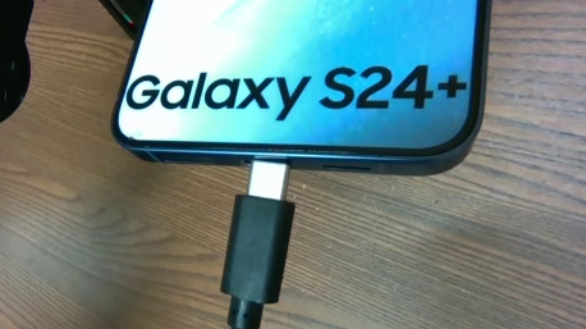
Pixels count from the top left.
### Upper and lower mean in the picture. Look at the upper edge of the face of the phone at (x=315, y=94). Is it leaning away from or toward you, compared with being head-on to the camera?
Away.

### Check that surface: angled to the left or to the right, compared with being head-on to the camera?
Left.

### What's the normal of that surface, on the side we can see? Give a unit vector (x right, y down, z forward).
x=-0.23, y=-0.37, z=-0.90

